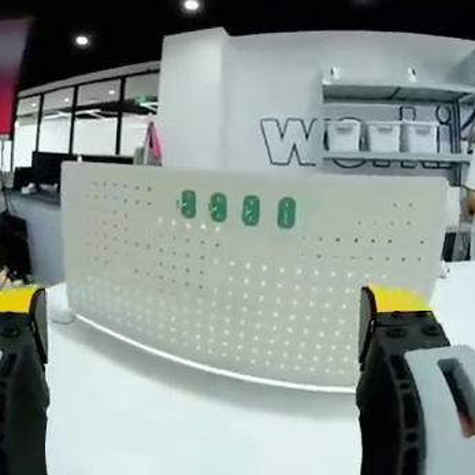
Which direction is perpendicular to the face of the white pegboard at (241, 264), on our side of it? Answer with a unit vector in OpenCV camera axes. (-0.30, 0.22, -0.93)
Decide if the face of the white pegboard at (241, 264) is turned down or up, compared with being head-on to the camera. down
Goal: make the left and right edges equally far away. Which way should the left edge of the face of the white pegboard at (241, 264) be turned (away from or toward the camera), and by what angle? turn it toward the camera by 17 degrees
